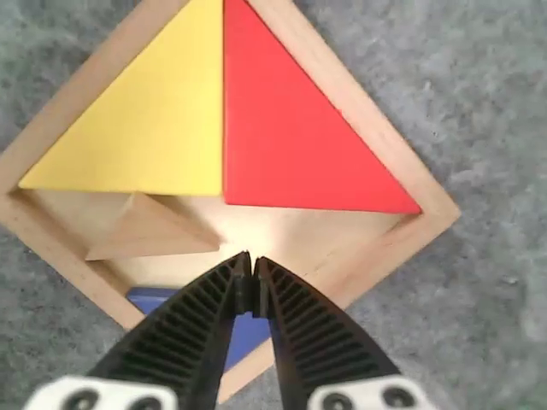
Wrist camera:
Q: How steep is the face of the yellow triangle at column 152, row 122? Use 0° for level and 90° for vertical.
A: 2 deg.
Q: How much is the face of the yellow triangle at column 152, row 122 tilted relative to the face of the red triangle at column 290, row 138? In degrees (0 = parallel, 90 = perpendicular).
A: 2 deg.
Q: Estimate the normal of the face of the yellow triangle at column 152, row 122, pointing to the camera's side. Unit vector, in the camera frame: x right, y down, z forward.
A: [-0.01, 0.22, -0.98]
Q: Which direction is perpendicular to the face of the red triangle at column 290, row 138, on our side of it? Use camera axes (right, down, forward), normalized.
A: [0.04, 0.22, -0.98]
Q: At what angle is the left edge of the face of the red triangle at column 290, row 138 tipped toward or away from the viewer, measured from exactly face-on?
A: Toward by 5 deg.
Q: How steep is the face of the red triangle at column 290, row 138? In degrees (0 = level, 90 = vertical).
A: 3 deg.
